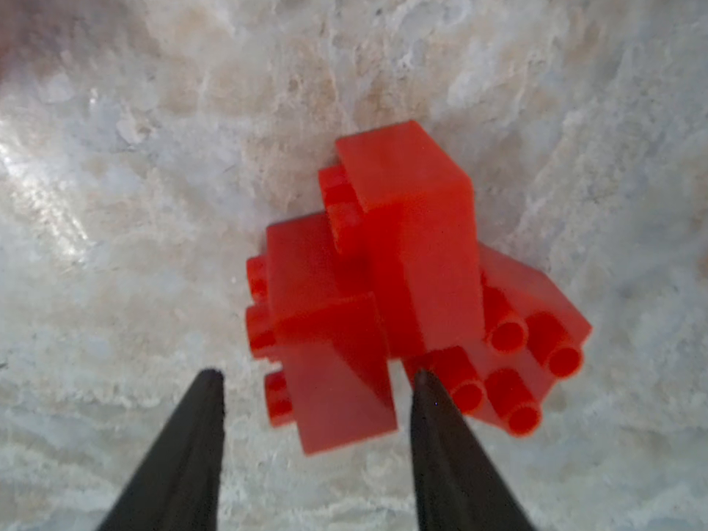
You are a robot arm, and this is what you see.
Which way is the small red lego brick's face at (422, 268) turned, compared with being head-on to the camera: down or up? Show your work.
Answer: Normal (right, down, forward): [0.15, 0.58, -0.80]
Result: Down.
